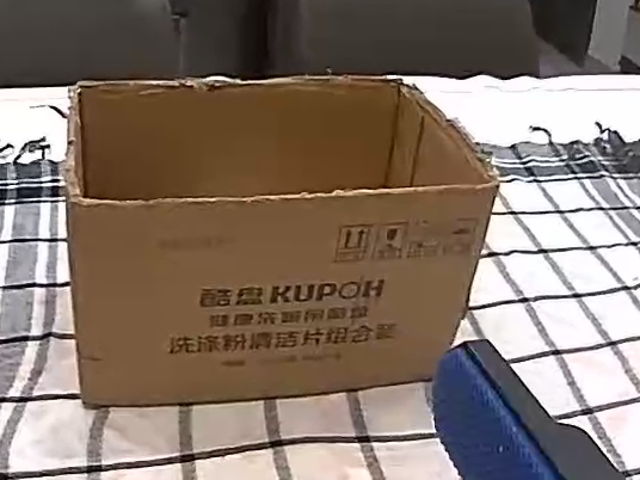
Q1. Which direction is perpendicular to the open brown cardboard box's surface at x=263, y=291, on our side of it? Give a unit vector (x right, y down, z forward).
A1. x=0.24, y=0.59, z=-0.77

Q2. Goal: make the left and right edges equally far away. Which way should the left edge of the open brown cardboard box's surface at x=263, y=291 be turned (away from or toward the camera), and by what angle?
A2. turn it 13 degrees away from the camera

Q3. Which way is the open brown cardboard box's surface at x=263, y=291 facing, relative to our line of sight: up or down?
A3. down

